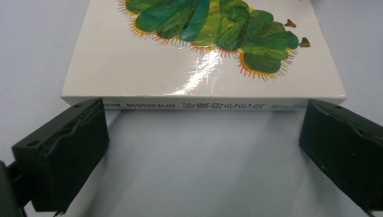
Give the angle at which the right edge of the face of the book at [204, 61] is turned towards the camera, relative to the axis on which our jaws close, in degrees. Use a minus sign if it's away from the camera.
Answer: -1
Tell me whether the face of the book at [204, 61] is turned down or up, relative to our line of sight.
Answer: Up
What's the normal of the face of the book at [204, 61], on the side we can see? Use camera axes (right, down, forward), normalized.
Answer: [0.01, -0.40, -0.92]
